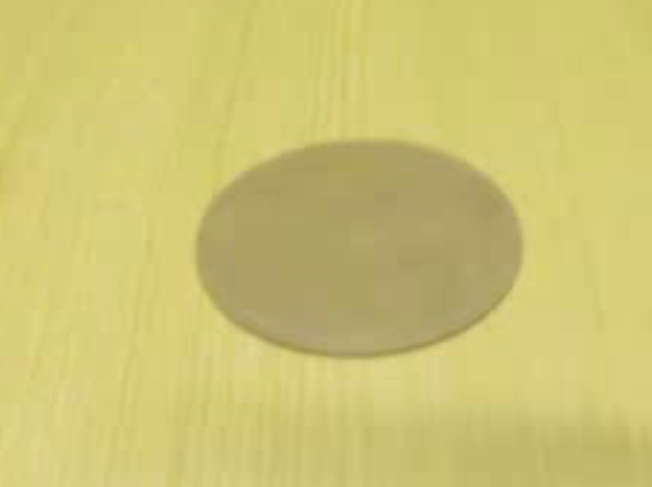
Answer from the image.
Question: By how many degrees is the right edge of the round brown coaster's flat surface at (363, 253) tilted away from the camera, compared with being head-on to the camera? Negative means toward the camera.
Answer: -2

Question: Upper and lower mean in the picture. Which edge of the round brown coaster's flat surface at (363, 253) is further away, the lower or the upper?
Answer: The upper edge.

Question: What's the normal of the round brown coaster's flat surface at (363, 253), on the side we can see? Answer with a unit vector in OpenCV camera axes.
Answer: [-0.06, -0.70, -0.72]

